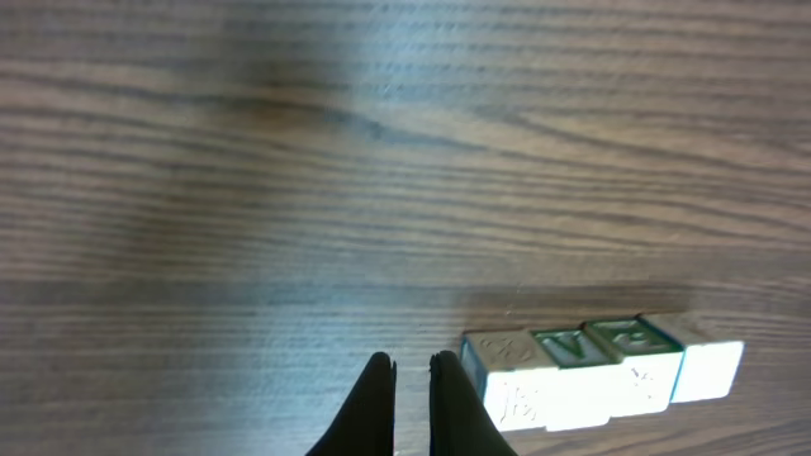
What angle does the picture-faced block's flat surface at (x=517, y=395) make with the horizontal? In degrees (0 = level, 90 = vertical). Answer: 1 degree.
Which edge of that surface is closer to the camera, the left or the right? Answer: The left edge.
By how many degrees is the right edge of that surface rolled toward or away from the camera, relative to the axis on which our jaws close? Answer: Away from the camera by 11 degrees.
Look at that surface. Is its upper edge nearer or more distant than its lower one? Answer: Nearer.
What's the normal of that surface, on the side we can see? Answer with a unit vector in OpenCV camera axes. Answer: [0.19, 0.28, -0.94]
